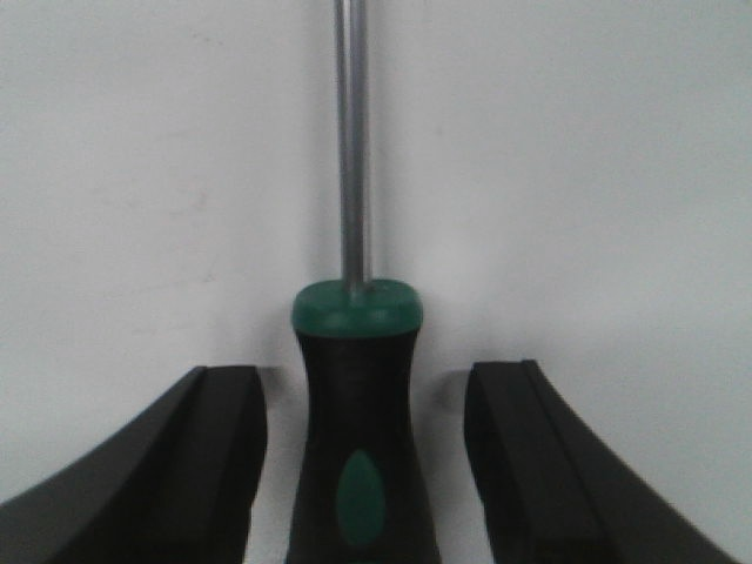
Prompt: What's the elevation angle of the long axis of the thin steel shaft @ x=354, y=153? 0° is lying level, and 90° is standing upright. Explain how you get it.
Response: Ends: lower x=356, y=291; upper x=350, y=0
Axis, upper to lower (right, down, forward): [0.02, 0.98, 0.19]
Up: [0.00, 0.23, -0.97]
Result: 2°

